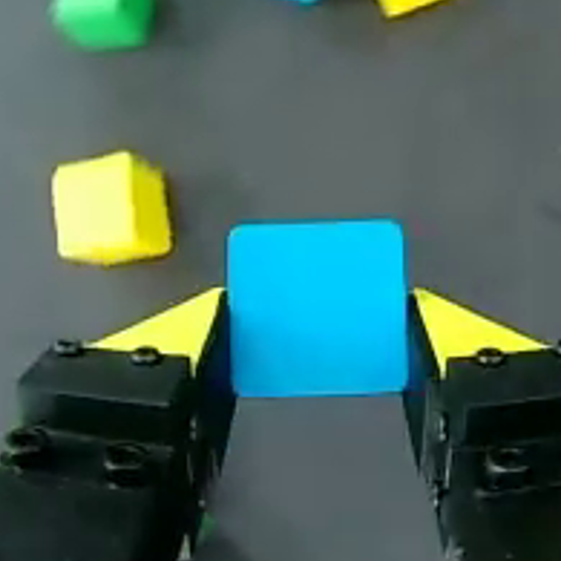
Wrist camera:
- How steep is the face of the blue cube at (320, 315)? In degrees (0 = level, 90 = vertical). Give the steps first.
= Normal (right, down, forward): x=-0.04, y=-0.35, z=-0.93
Up: x=-0.22, y=-0.04, z=-0.98
Result: 21°
